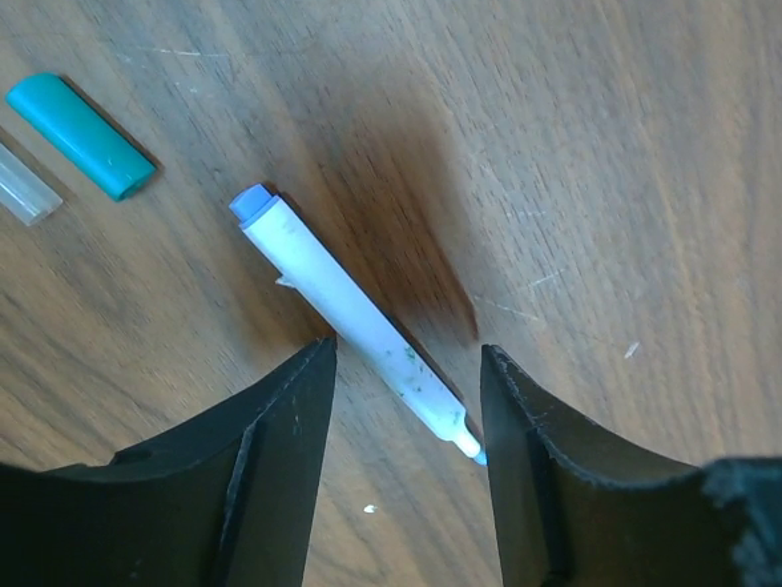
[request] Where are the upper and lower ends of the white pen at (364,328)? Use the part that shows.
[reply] (241,193) and (486,461)
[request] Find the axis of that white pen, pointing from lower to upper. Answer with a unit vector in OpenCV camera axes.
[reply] (-0.62, -0.72, -0.31)
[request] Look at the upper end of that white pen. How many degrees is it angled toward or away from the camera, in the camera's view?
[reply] Toward by 21°.
